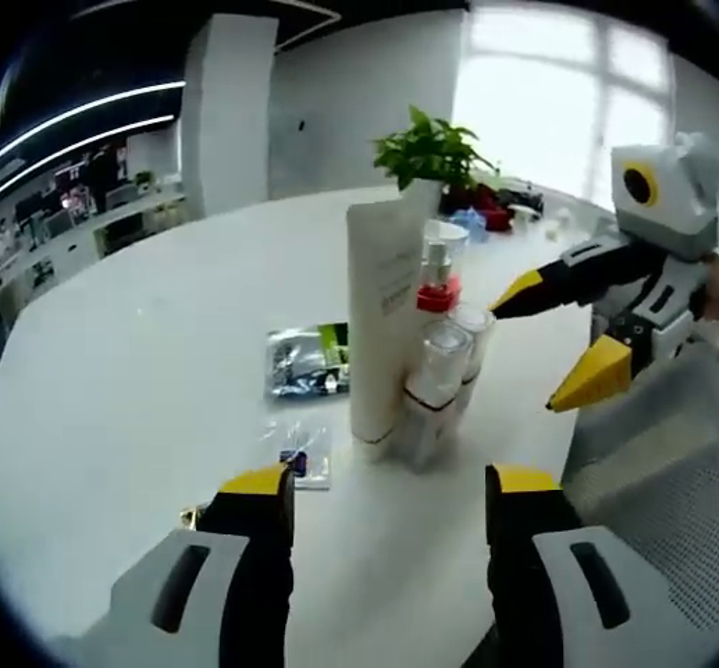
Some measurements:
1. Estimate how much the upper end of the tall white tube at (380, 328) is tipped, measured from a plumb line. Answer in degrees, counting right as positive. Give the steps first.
Ends: upper (390, 200); lower (371, 456)
Axis, lower to upper (right, down, forward): [0.02, -0.84, -0.54]
Up: [0.02, -0.81, -0.59]
Result: 0
